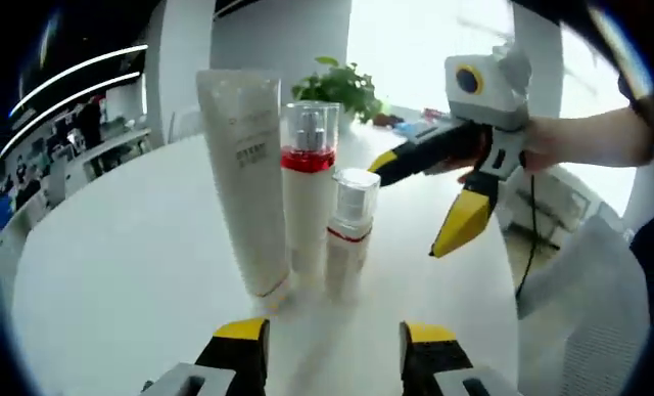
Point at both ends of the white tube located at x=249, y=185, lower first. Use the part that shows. x=275, y=306 and x=241, y=63
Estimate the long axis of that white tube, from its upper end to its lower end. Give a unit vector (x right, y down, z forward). x=-0.02, y=0.90, z=0.44
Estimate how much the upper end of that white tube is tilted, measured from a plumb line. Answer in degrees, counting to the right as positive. -2
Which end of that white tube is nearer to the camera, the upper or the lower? Upper
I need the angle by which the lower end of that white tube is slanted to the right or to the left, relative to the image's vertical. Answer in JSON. {"direction": "right", "degrees": 8}
